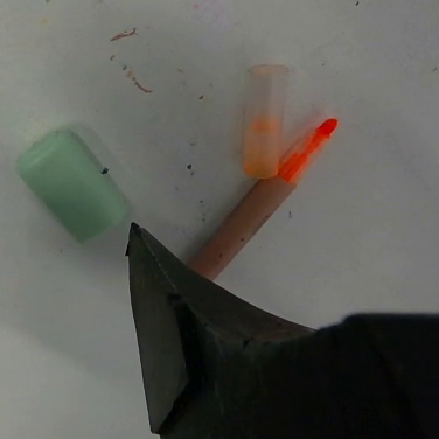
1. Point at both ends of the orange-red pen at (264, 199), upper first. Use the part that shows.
(334, 118) and (198, 274)
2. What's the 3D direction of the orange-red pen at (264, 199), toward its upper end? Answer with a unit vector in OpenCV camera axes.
(0.61, -0.75, -0.26)
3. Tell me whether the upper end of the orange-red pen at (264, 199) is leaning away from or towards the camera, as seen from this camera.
towards
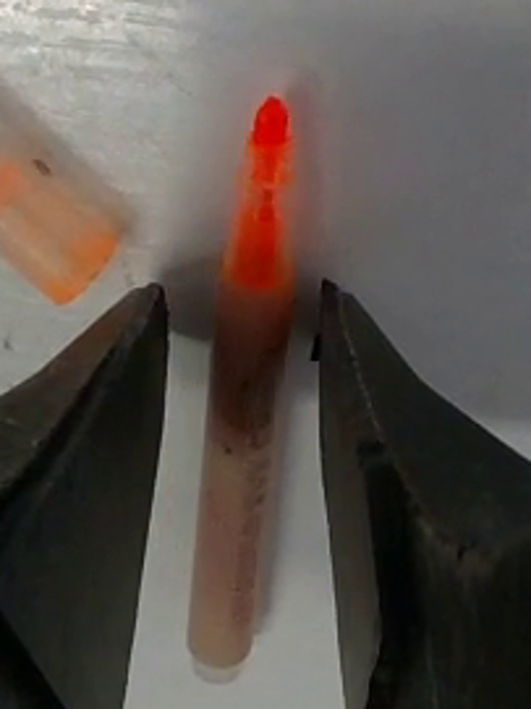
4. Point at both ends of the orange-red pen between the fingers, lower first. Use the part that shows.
(216, 679) and (276, 97)
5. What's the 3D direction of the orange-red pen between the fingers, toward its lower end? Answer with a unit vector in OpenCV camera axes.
(-0.09, 0.82, 0.57)
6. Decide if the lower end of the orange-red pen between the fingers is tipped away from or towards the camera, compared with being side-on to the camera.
away
